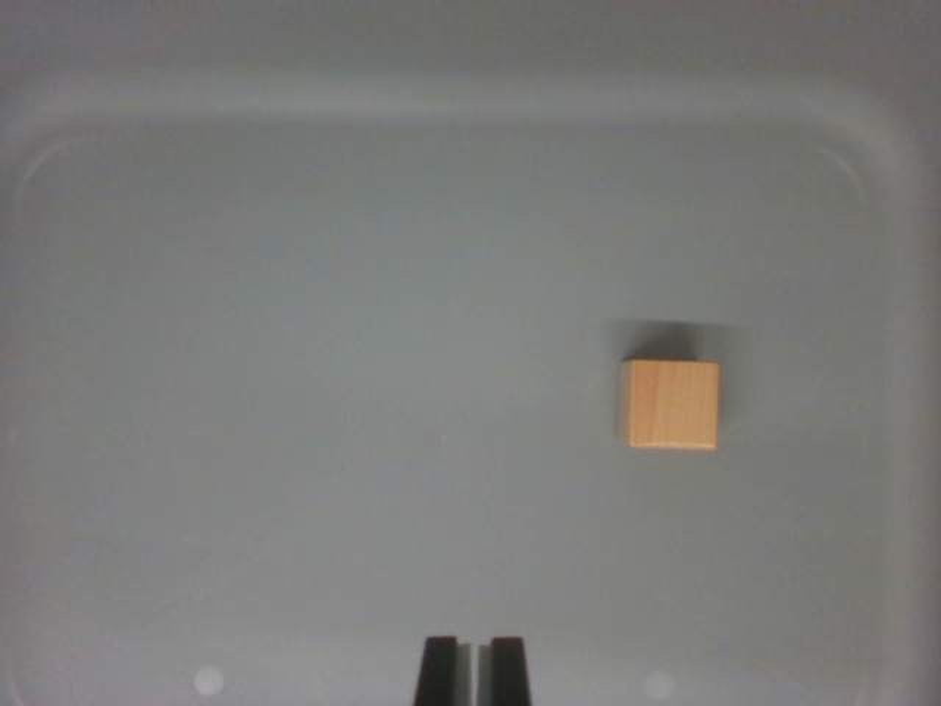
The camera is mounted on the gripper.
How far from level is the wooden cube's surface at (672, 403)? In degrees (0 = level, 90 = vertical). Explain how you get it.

Normal (right, down, forward): [-0.02, -0.02, -1.00]
Up: [-0.02, -0.03, -1.00]
Result: 1 degree

